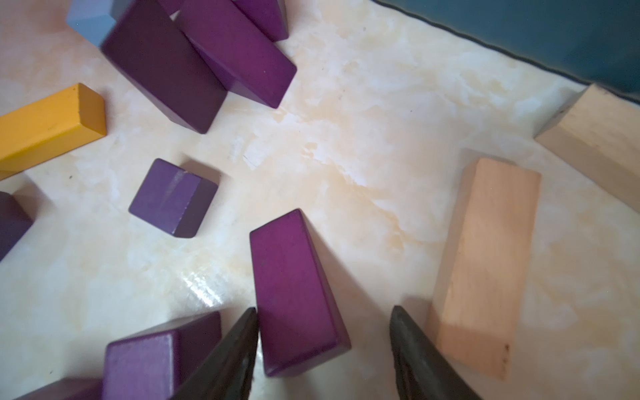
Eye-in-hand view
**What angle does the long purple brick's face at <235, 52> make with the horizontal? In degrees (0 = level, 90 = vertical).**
45 deg

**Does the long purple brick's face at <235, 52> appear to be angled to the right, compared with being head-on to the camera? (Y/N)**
Y

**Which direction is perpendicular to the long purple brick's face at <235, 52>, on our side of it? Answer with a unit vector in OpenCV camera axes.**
(0.51, 0.18, -0.84)

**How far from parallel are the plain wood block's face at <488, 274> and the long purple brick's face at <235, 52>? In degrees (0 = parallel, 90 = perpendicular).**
46 deg

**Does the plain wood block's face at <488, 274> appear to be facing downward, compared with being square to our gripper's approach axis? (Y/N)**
N

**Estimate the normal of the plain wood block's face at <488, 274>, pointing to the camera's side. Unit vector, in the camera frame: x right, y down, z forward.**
(-0.15, -0.21, -0.97)

